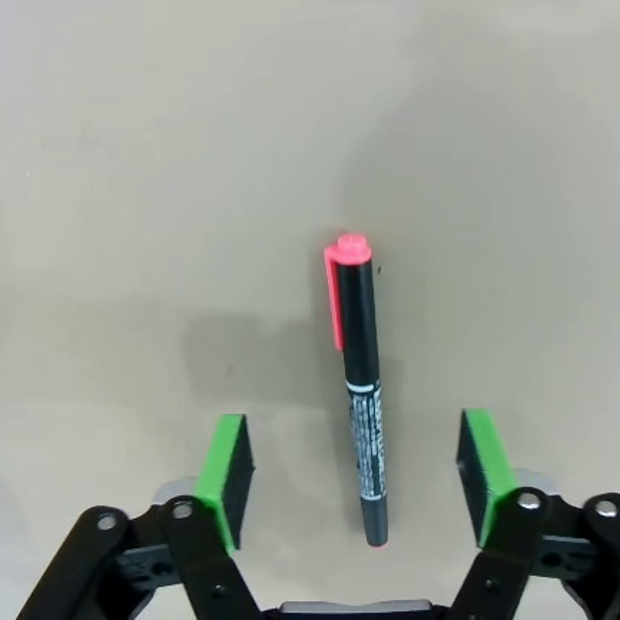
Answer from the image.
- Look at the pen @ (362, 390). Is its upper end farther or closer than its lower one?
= closer
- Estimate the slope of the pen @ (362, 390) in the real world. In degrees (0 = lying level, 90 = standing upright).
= 0°
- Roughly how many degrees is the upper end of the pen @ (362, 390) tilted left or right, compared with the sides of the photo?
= 6° left
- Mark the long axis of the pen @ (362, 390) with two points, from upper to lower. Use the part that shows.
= (344, 234) and (379, 546)
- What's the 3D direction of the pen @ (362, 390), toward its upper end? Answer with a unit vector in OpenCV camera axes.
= x=-0.14, y=-0.88, z=-0.46
